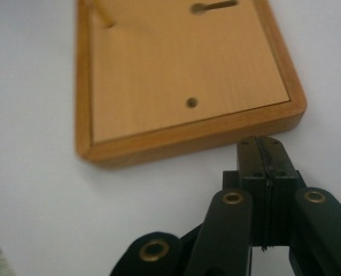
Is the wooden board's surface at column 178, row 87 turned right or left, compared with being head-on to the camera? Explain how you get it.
Normal (right, down, forward): (-0.24, -0.36, -0.90)
Result: left
